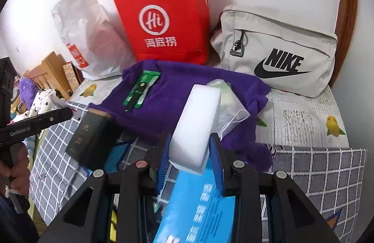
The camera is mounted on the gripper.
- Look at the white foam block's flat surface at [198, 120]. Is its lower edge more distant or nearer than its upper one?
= nearer
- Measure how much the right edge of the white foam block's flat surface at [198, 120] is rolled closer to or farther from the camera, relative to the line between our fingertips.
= closer to the camera by 8°
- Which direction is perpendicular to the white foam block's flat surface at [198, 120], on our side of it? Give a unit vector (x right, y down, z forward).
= (-0.14, -0.50, -0.85)
